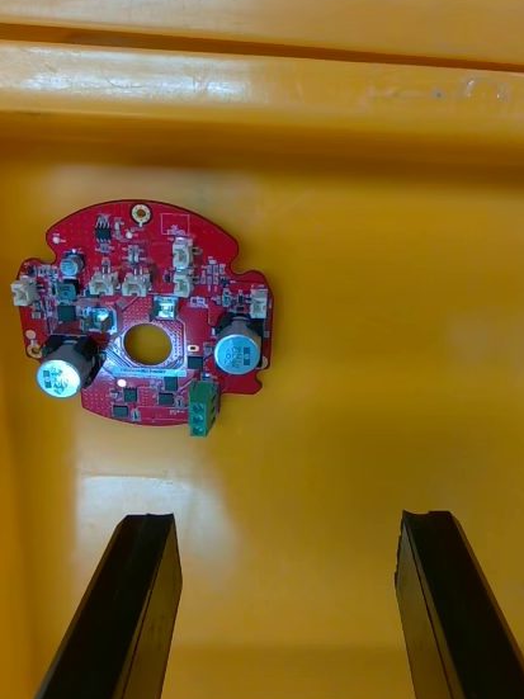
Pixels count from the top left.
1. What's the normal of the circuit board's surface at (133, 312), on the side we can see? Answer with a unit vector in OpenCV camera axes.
(-0.04, 0.47, -0.88)
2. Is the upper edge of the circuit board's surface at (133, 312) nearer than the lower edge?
Yes
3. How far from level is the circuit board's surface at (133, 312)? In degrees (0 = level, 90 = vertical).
7°
